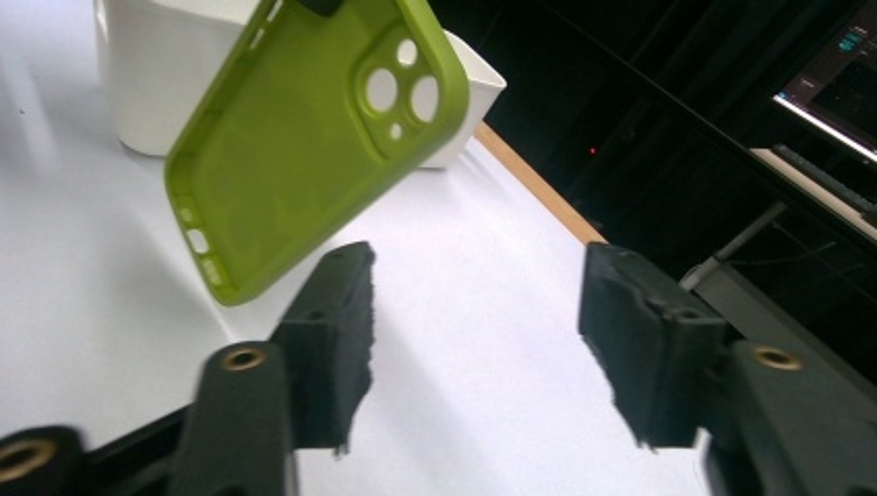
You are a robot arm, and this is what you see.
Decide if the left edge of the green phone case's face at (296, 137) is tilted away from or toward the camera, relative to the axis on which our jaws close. away
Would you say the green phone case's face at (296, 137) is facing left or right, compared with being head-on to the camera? left
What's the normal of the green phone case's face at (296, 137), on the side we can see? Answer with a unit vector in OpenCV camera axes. [-0.55, 0.15, -0.82]
